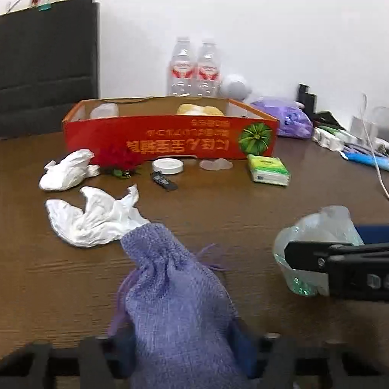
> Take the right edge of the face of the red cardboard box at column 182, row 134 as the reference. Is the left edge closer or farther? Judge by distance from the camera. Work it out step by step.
Normal (right, down, forward): [0.25, 0.48, -0.84]
Result: closer
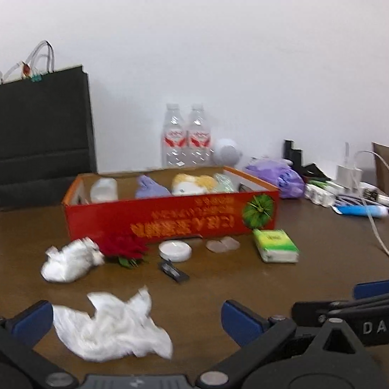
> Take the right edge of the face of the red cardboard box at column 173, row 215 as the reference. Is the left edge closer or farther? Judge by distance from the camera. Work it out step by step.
Normal (right, down, forward): [0.30, 0.29, -0.91]
Result: closer
